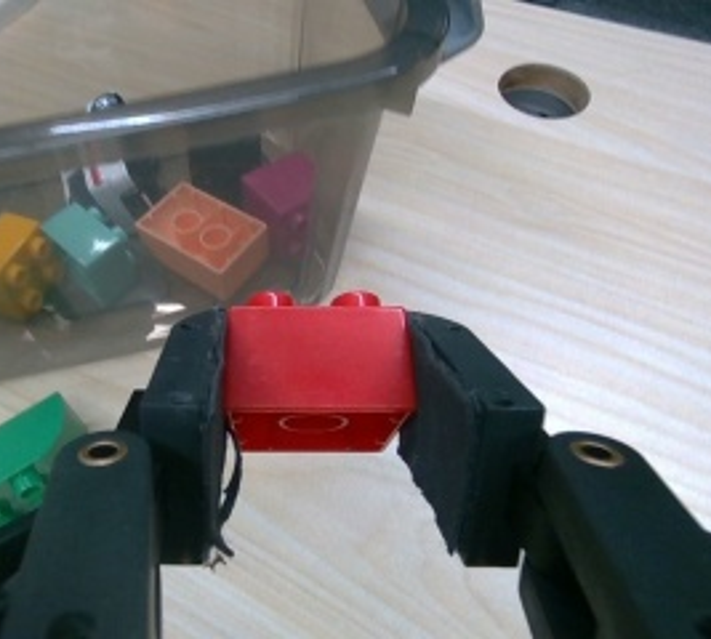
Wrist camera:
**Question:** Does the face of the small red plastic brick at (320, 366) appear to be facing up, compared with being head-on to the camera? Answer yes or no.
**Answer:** Yes

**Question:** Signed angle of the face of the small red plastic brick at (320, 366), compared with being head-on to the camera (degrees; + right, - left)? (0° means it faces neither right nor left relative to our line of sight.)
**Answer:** 3

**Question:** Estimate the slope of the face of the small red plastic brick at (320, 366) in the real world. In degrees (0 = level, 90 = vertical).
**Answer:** 6°

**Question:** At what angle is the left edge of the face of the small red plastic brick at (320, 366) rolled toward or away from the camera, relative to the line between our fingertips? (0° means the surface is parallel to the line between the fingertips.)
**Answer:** 2° away from the camera

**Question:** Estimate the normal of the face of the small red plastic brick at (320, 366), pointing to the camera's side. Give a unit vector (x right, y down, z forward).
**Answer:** [0.11, -0.43, -0.90]

